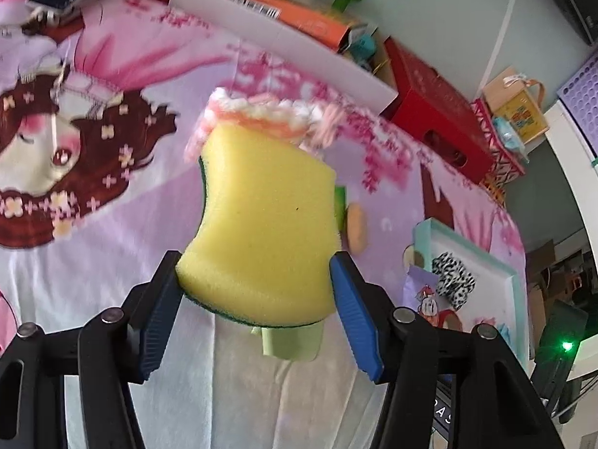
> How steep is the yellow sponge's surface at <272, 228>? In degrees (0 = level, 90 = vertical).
5°.
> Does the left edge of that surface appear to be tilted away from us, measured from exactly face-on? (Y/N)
N
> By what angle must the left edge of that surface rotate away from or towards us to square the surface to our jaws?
Turn it away from us by 18°.
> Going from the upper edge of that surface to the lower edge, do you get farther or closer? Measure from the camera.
Closer.
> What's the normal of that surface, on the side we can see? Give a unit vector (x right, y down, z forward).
(0.44, -0.44, -0.78)
